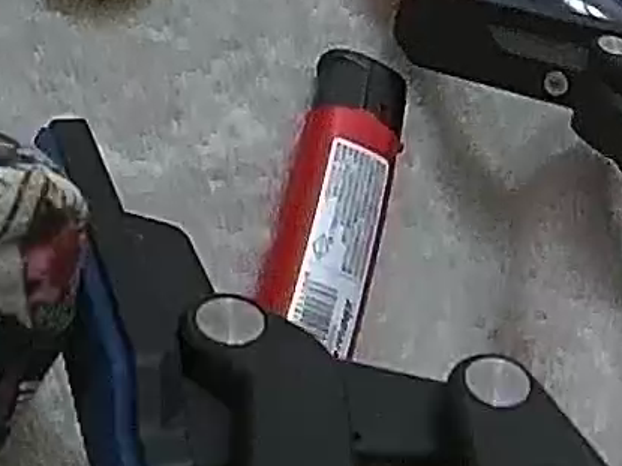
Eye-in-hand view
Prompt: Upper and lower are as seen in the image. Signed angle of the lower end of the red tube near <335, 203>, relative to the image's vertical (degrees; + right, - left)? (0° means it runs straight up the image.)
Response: -13

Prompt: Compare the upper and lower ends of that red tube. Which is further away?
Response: Upper.

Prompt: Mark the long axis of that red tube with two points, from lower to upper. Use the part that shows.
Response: <295, 351> and <366, 53>

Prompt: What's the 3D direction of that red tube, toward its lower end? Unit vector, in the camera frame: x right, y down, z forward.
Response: (-0.20, 0.84, -0.50)

